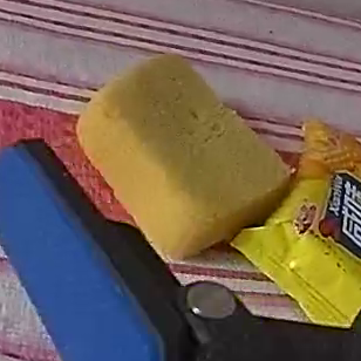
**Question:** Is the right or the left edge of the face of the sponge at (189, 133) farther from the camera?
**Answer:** Right.

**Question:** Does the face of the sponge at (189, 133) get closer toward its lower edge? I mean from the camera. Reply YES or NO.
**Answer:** YES

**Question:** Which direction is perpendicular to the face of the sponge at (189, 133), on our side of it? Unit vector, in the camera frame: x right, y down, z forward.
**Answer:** (0.37, -0.60, -0.71)

